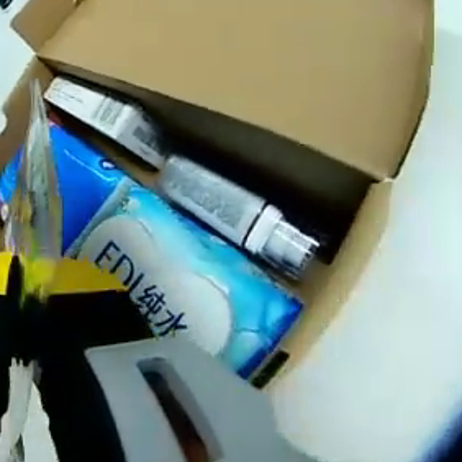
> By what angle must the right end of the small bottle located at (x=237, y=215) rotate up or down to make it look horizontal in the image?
turn it 33 degrees up
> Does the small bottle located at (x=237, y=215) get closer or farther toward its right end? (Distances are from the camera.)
closer
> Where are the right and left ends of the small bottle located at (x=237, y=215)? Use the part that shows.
(x=309, y=262) and (x=163, y=168)
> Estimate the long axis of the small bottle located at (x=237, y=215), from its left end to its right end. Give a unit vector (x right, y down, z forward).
(0.77, 0.52, -0.36)
